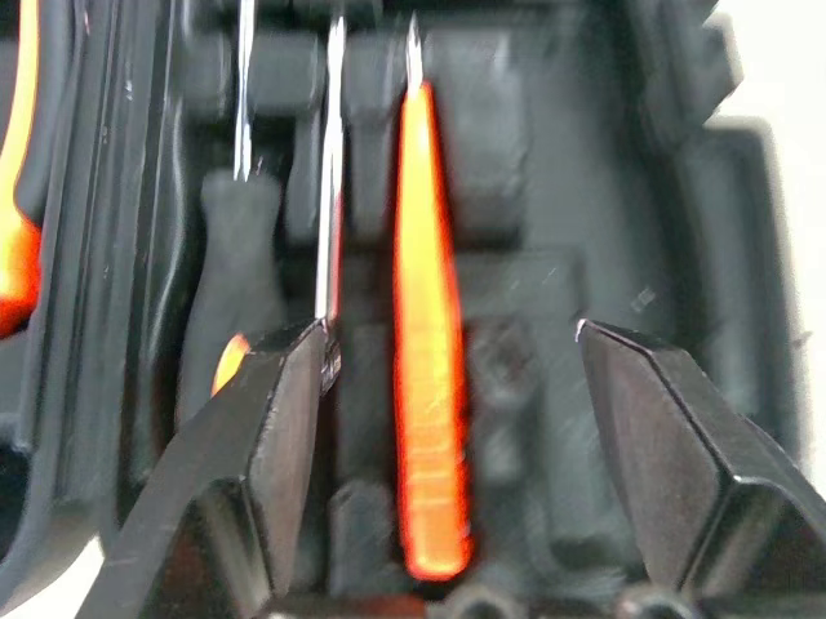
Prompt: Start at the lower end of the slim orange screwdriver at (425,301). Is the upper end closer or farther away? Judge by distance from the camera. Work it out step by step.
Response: Ends: upper (413,17); lower (435,579)
Axis, lower to upper (right, down, forward): x=-0.03, y=-0.97, z=0.25
Result: farther away

